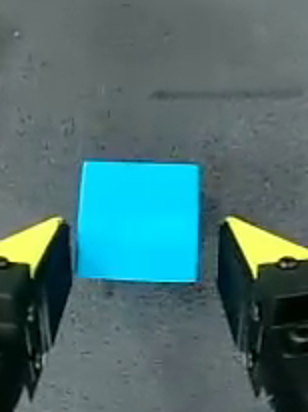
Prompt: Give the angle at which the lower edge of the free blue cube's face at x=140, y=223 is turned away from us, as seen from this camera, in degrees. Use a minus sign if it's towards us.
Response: -6

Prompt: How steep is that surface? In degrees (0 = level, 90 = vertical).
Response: 0°

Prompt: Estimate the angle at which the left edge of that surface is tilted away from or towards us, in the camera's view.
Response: Away by 3°

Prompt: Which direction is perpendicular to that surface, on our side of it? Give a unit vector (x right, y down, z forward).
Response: [-0.02, -0.14, -0.99]

